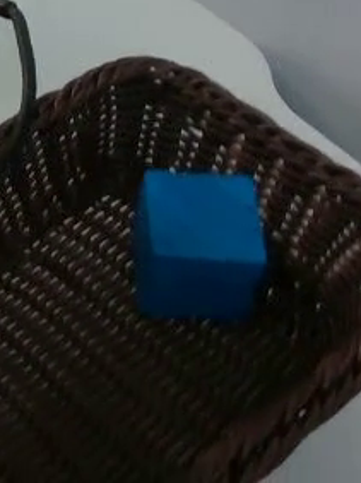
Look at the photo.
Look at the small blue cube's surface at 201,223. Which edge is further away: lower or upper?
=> upper
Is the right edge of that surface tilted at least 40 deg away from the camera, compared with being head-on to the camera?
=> no
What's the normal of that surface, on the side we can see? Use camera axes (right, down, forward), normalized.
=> x=0.22, y=-0.53, z=-0.82
